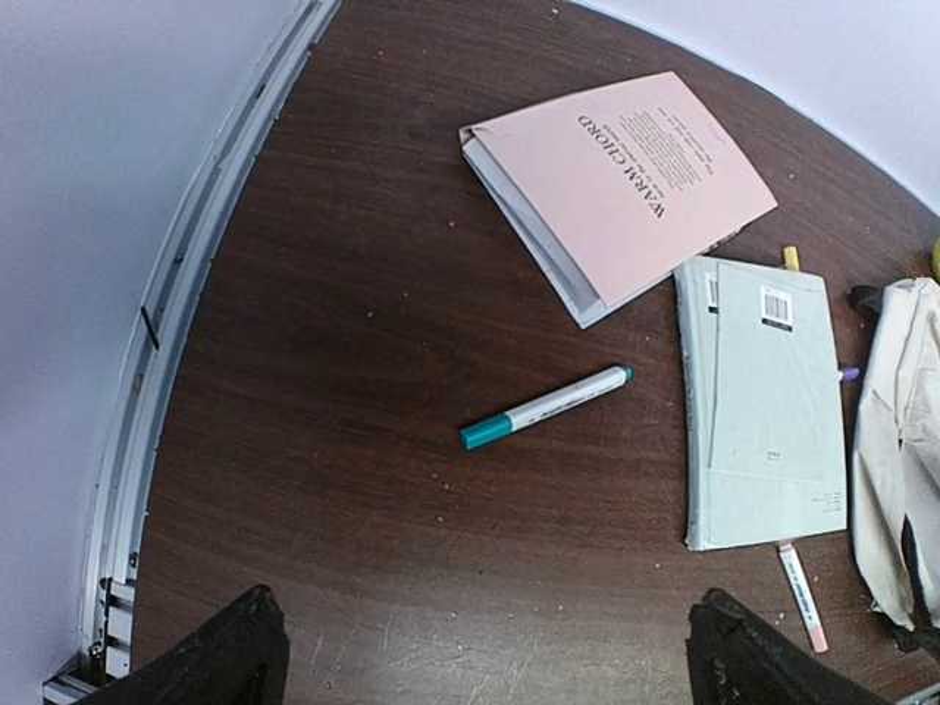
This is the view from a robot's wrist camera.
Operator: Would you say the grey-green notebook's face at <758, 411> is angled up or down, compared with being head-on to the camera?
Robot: up
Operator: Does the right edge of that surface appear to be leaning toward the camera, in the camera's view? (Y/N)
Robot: N
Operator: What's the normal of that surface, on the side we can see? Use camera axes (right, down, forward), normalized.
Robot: x=0.08, y=-0.24, z=-0.97
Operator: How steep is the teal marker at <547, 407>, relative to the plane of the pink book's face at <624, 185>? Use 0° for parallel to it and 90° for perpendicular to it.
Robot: 3°
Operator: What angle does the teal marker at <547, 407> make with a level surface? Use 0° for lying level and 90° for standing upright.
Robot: 1°
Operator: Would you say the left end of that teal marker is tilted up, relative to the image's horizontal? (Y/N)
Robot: N
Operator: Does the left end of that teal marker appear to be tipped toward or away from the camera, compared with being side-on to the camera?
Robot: toward the camera
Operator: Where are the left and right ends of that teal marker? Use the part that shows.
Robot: <461, 442> and <632, 370>
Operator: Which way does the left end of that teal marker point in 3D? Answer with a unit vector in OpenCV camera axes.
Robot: x=-0.90, y=0.32, z=-0.29
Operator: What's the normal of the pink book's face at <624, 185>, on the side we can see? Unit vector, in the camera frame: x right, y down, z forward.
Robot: x=0.15, y=-0.29, z=-0.95
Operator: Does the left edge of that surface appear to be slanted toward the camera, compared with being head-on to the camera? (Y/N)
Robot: Y
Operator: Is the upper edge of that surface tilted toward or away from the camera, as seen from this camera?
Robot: away from the camera
